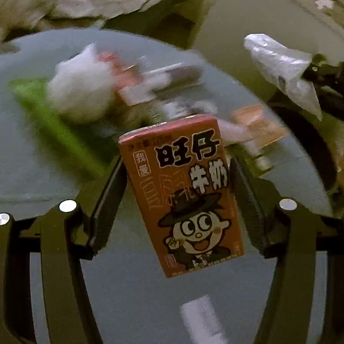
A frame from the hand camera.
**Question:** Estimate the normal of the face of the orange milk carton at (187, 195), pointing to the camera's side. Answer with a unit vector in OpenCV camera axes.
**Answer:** x=0.11, y=0.18, z=-0.98

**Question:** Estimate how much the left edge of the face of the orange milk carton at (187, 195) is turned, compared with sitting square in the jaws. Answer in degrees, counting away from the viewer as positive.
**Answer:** -7

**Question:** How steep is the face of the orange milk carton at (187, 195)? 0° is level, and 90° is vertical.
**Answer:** 42 degrees

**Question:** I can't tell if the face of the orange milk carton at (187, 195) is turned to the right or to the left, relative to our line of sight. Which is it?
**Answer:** right

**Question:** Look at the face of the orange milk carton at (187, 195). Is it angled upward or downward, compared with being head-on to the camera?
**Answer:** down

